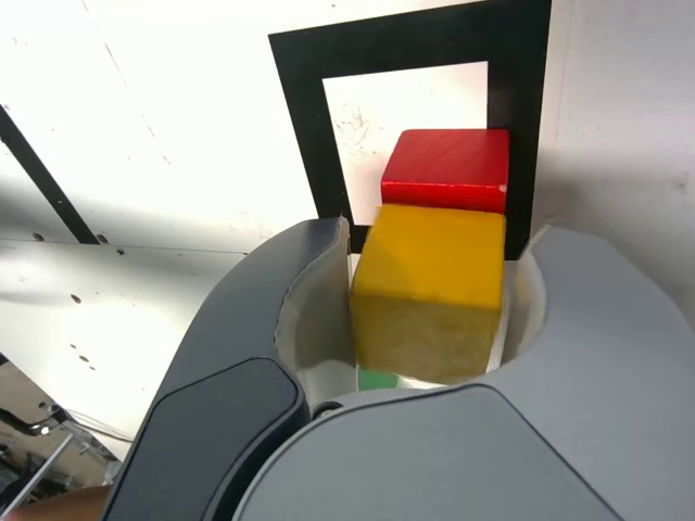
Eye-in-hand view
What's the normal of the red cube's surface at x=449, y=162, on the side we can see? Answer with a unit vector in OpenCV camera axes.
[-0.16, -0.74, -0.65]
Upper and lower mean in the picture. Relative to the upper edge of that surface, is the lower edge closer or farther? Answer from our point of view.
Closer
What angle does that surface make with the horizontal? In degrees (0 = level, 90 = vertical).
88 degrees
